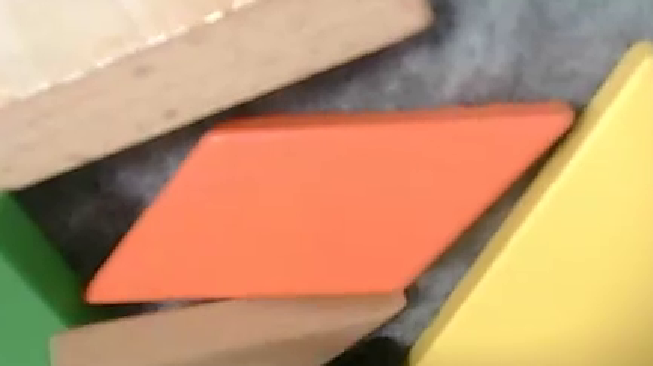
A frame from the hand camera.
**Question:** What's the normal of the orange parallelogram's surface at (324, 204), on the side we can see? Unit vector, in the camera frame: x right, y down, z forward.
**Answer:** [-0.10, 0.40, -0.91]

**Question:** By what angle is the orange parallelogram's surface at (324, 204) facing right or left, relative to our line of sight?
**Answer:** left by 6 degrees

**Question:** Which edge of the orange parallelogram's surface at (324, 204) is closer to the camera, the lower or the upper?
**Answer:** upper

